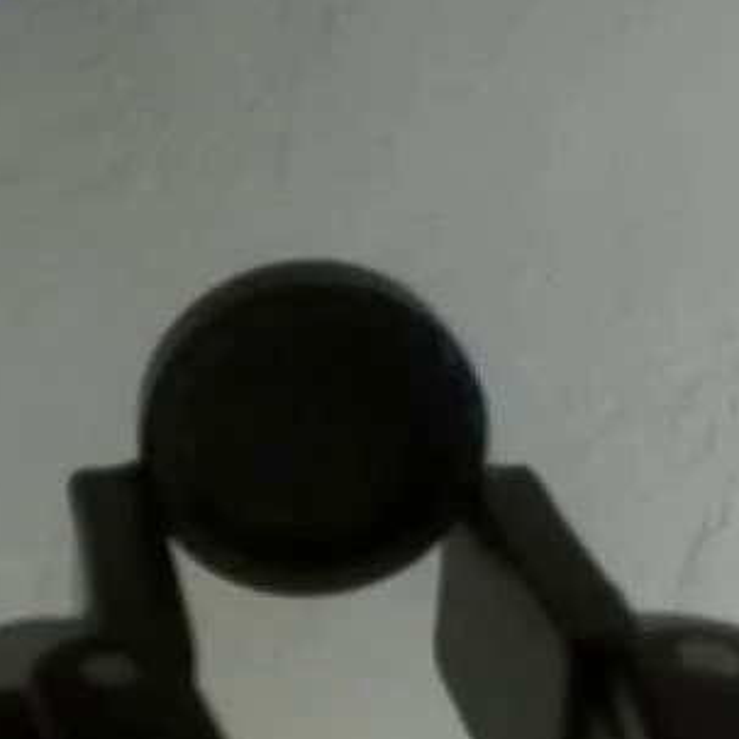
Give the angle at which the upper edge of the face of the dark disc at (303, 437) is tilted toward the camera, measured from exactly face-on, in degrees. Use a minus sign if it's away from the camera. -1
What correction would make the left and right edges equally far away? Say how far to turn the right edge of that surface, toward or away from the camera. turn it toward the camera by 4°
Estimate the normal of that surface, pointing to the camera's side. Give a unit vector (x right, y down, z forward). (0.10, -0.06, -0.99)
